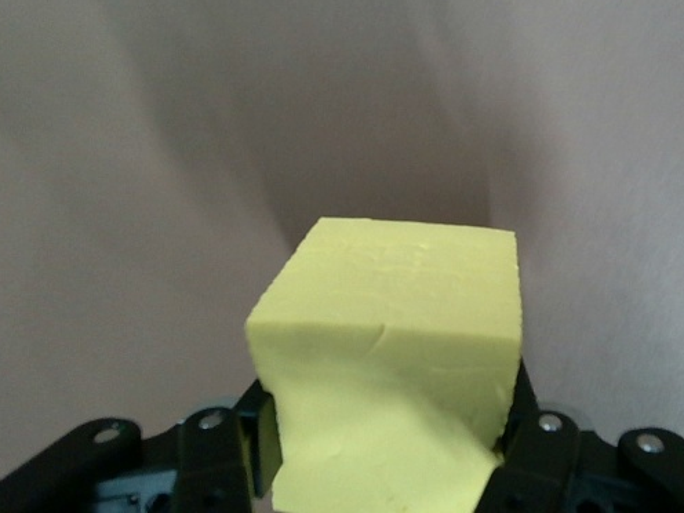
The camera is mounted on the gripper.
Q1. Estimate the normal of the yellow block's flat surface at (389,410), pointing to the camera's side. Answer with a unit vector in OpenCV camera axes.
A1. x=-0.25, y=0.43, z=-0.87

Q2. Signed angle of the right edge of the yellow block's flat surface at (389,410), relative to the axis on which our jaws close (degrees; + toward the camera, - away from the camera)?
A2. 6

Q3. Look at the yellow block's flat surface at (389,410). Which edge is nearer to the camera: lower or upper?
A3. upper

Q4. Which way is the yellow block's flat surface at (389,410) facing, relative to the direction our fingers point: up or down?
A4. down

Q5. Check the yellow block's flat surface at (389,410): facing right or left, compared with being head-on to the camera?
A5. left

